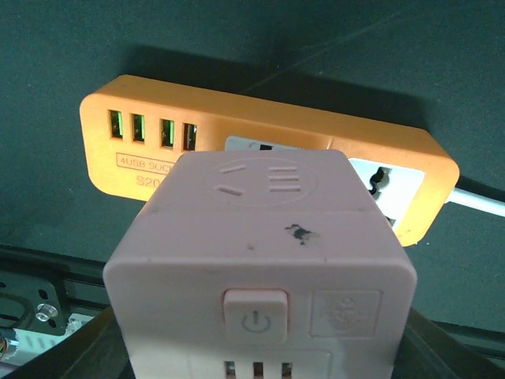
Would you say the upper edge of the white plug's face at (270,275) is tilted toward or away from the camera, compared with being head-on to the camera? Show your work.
Normal (right, down, forward): (-0.01, 0.40, -0.91)
Result: Toward
